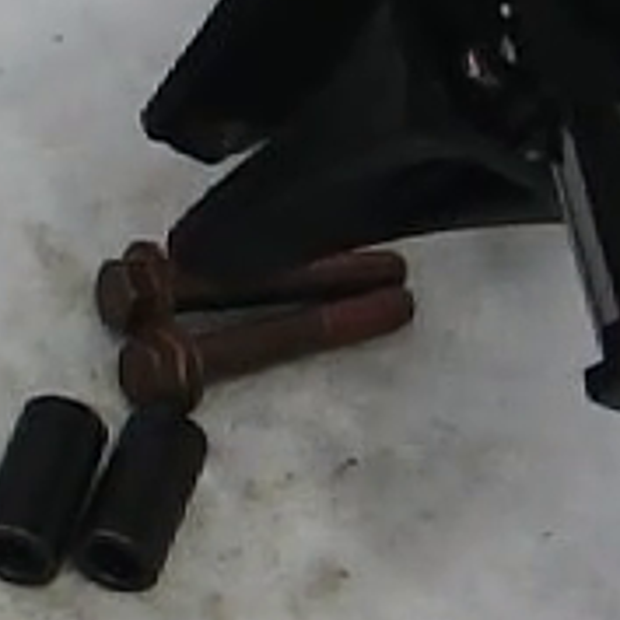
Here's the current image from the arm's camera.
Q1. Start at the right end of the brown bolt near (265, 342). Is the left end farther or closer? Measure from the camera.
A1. closer

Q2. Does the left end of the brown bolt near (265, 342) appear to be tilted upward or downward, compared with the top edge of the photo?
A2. down

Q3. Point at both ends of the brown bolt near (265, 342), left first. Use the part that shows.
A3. (119, 378) and (415, 305)

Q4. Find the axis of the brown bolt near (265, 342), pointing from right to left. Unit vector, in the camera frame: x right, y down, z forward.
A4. [-0.75, 0.16, -0.65]

